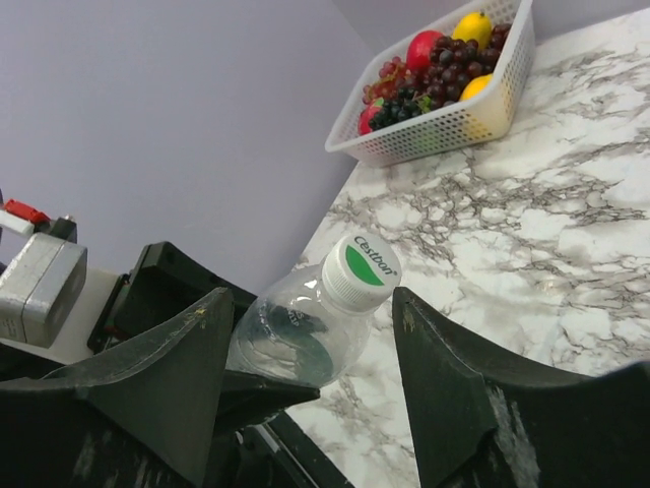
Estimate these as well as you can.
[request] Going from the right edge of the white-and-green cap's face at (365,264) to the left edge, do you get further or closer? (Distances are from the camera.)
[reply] closer
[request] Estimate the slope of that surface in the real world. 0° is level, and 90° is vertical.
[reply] 66°
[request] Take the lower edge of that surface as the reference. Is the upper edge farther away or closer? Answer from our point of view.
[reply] farther away
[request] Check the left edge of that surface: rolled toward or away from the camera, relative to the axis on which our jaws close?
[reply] toward the camera
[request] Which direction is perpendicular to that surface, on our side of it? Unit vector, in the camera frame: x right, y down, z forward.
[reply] [0.38, -0.53, -0.75]
